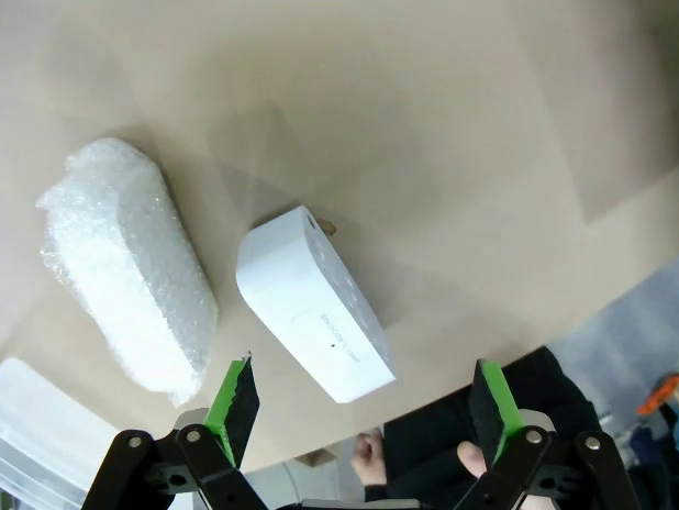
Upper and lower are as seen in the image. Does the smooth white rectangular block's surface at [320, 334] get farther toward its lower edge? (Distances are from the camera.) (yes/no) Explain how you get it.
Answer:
Normal (right, down, forward): x=0.10, y=0.52, z=-0.85
Result: Yes.
